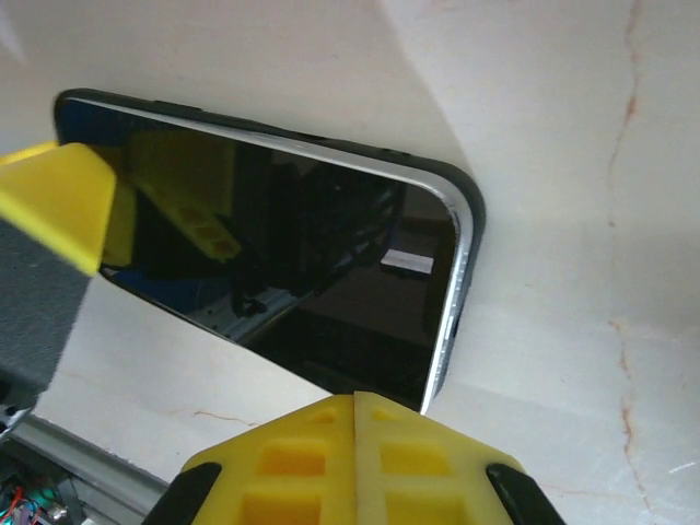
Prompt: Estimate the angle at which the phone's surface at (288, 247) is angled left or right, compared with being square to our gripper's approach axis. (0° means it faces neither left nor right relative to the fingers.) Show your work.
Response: Normal (right, down, forward): x=-0.46, y=0.40, z=-0.79
Fingers: x=0.01, y=-0.45, z=0.89
Result: 27° left

